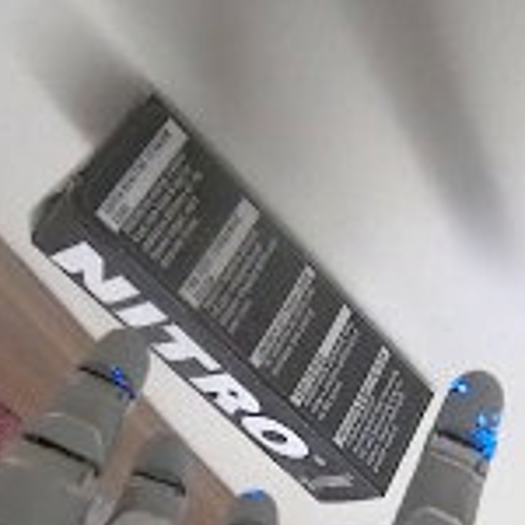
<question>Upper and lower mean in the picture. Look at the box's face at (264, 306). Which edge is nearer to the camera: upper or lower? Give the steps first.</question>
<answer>Normal (right, down, forward): [0.49, -0.26, -0.83]
Result: Lower</answer>
